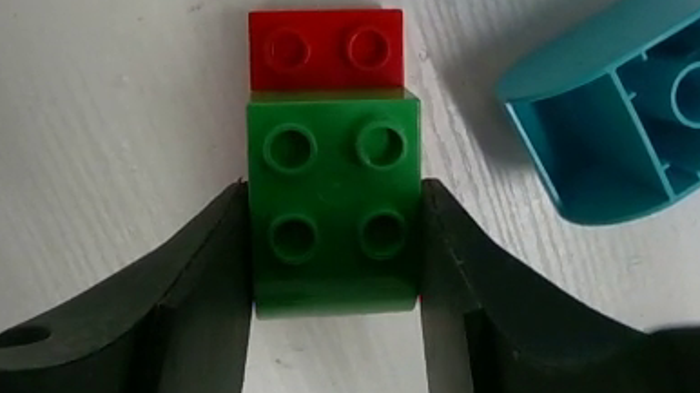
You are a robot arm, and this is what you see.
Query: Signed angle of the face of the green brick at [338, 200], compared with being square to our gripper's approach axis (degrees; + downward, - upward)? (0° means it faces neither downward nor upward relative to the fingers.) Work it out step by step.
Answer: Normal (right, down, forward): [0.04, 0.27, -0.96]
Fingers: [0.01, -0.84, 0.54]
Result: -41
